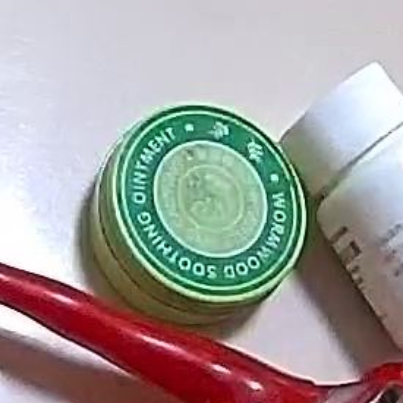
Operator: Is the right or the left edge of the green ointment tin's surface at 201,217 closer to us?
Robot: The left edge
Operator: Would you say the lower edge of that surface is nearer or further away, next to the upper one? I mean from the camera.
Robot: Nearer
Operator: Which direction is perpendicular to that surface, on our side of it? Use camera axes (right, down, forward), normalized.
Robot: [0.35, -0.38, -0.86]
